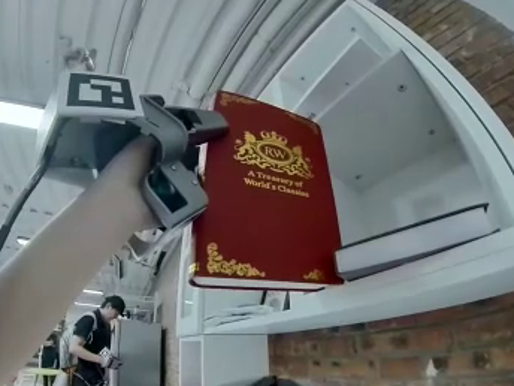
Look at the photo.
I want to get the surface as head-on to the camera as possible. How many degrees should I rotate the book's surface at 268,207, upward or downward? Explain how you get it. Normal (right, down, forward): [0.34, -0.52, -0.79]
Result: turn it 30 degrees downward
